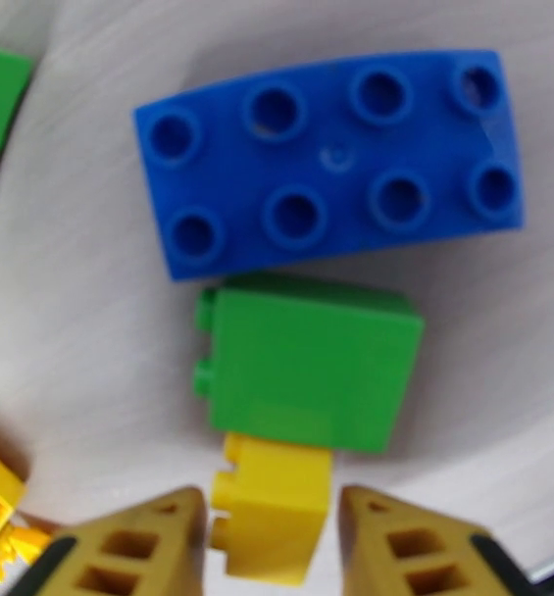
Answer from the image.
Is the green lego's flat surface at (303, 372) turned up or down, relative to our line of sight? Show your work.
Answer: Normal (right, down, forward): [-0.11, 0.32, -0.94]
Result: Down.
